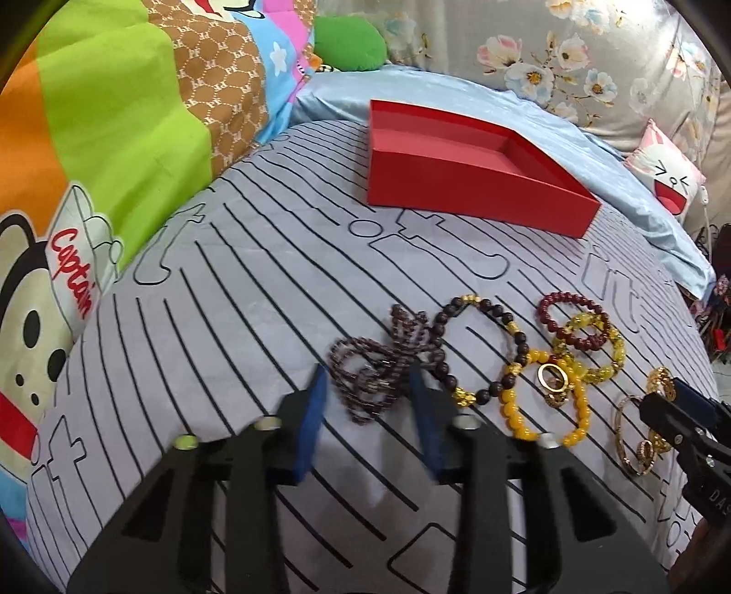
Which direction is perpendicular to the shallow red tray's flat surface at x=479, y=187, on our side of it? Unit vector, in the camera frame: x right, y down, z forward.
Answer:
[0.00, 0.78, -0.62]
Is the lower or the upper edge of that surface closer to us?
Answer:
Upper.
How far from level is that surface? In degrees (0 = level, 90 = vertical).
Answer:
89°.
